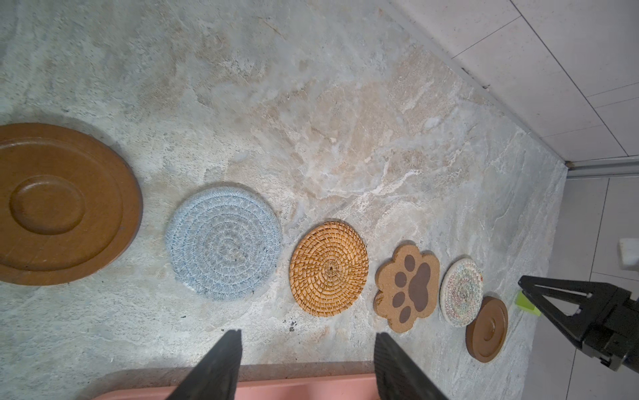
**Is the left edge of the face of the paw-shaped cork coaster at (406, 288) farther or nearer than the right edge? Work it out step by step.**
Normal (right, down, forward): [0.43, 0.03, -0.90]
Result: Nearer.

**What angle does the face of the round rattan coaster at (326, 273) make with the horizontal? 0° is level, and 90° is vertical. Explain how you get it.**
Normal (right, down, forward): [0.42, 0.02, -0.91]
Up: [0.43, 0.02, -0.90]
Result: 1 deg.

